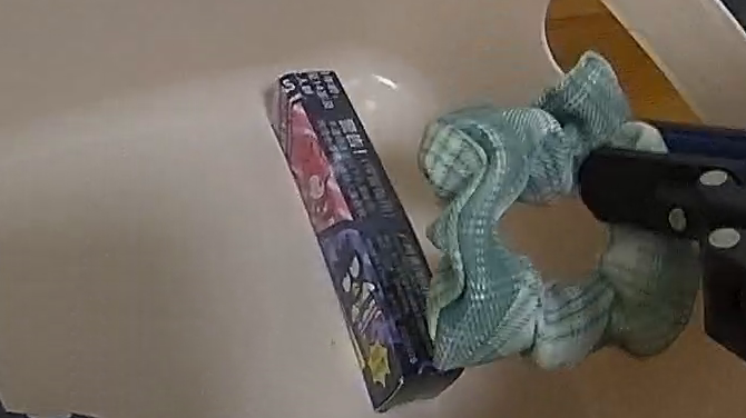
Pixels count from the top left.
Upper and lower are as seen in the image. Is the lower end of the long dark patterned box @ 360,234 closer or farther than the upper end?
closer
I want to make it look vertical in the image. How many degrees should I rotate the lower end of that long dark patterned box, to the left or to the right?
turn it 19° left
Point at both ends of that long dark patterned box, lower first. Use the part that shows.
413,403 and 295,69
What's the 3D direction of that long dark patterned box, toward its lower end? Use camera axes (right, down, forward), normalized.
(0.34, 0.84, -0.43)
